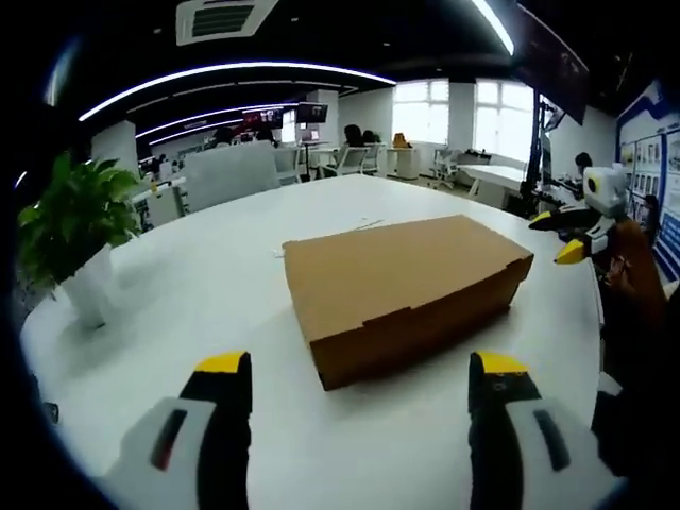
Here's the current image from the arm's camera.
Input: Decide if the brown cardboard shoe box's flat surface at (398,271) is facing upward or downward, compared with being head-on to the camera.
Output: up
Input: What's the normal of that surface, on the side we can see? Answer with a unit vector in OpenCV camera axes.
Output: [-0.06, -0.86, -0.51]
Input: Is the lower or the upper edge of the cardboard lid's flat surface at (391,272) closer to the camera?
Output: the lower edge
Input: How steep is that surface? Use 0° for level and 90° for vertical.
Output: 0°
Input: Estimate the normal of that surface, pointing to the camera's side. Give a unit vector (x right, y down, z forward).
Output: [-0.06, -0.86, -0.51]
